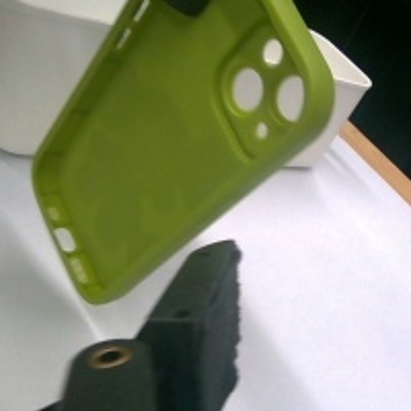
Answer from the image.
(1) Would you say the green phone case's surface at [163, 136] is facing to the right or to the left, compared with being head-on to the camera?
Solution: Left
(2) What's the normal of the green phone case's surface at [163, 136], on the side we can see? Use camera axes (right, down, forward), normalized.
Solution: [-0.71, 0.08, -0.70]
